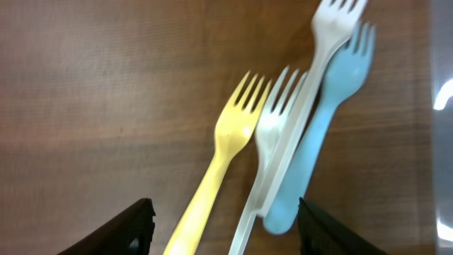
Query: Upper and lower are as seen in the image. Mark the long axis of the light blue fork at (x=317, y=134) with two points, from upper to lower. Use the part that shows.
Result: (x=368, y=23) and (x=270, y=233)
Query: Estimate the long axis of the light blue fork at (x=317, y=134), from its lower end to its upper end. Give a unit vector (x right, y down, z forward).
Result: [0.36, -0.92, -0.18]
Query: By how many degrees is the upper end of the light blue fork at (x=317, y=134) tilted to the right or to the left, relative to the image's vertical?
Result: right by 25 degrees
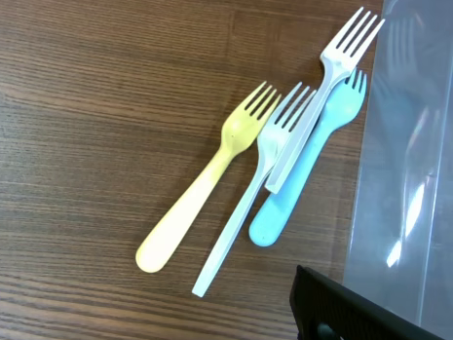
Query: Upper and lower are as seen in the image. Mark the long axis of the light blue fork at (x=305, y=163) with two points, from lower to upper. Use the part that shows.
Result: (x=256, y=244) and (x=361, y=71)
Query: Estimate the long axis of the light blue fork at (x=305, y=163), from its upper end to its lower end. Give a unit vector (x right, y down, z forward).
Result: [-0.51, 0.84, -0.19]
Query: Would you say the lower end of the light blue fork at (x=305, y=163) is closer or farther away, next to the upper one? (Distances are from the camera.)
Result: closer
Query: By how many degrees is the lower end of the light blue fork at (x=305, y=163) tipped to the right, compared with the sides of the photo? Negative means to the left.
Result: -31
